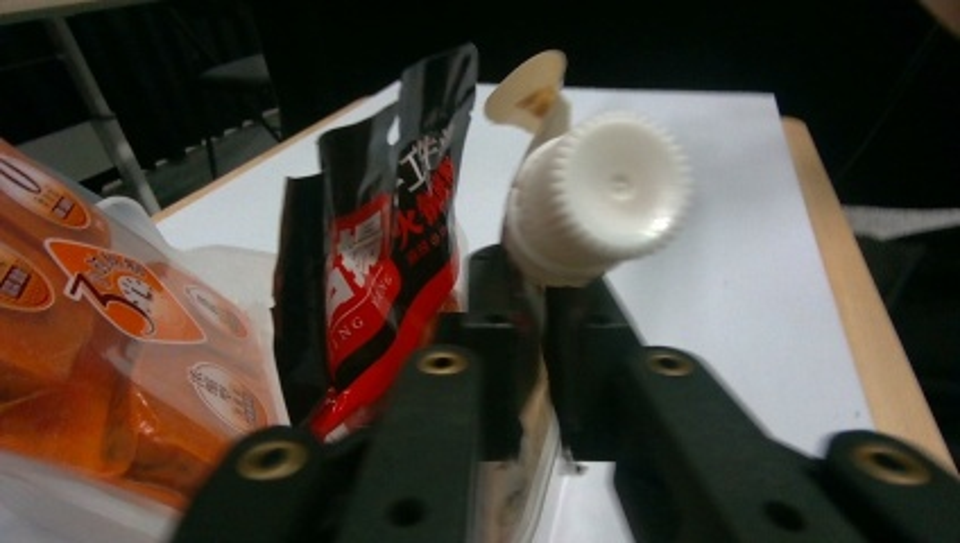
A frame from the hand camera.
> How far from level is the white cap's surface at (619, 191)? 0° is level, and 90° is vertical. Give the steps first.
Normal (right, down, forward): x=-0.06, y=0.00, z=-1.00
Up: x=-0.05, y=-0.81, z=-0.59
Result: 54°
